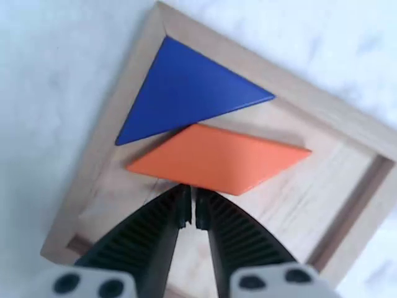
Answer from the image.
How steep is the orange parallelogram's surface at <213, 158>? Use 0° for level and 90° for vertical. 3°
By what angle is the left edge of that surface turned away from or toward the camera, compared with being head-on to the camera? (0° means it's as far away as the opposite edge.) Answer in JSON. {"direction": "none", "degrees": 0}
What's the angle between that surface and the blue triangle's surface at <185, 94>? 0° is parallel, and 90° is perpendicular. 3°
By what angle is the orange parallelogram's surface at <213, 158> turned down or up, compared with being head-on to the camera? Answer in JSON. {"direction": "down", "degrees": 15}
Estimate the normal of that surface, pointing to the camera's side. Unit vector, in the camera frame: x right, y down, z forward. [-0.06, 0.22, -0.97]
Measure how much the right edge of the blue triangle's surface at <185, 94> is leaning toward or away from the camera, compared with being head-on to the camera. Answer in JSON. {"direction": "toward", "degrees": 6}
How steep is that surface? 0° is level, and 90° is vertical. 1°
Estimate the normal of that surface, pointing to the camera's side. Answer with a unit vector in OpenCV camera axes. [-0.06, 0.18, -0.98]
